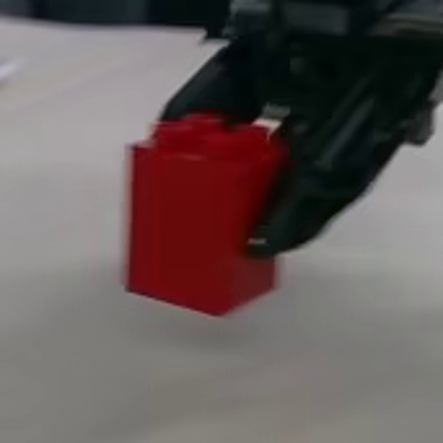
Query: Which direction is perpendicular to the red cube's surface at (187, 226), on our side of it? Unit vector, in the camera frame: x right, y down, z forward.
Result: (-0.40, 0.20, -0.89)
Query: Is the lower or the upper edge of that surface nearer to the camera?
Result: upper
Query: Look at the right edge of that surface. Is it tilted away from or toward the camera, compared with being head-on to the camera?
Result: toward
